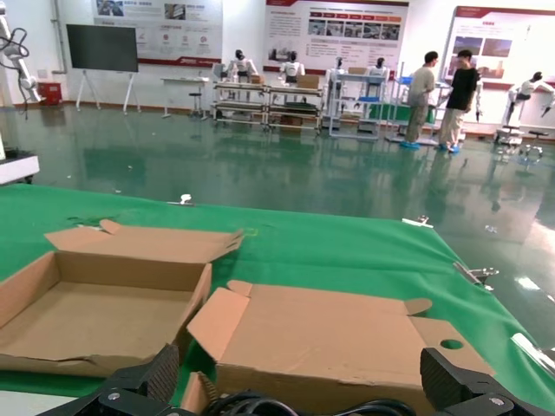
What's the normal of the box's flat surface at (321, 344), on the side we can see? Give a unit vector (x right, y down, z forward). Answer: [0.09, -0.98, -0.16]
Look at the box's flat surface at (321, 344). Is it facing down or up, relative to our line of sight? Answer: up
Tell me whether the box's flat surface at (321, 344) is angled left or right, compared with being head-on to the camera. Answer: right
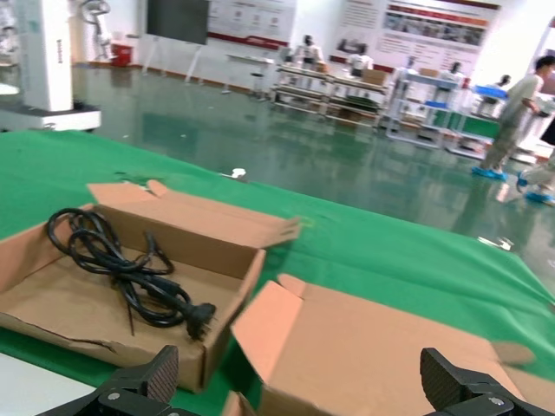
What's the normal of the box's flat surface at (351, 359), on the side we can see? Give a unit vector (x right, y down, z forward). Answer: [0.24, -0.95, -0.20]
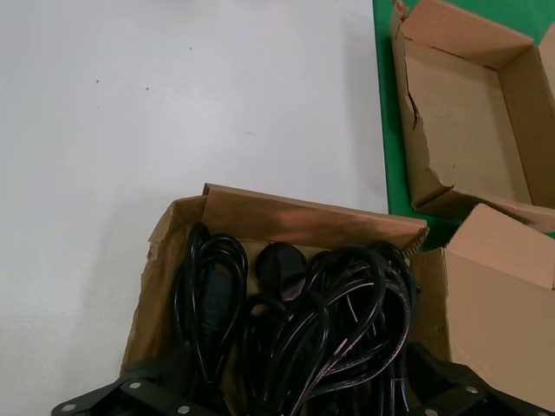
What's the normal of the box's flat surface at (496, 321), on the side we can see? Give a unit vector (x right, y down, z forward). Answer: [0.48, -0.29, -0.83]
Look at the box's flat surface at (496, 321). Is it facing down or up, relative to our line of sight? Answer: up
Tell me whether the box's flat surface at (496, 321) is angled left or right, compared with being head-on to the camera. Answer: right
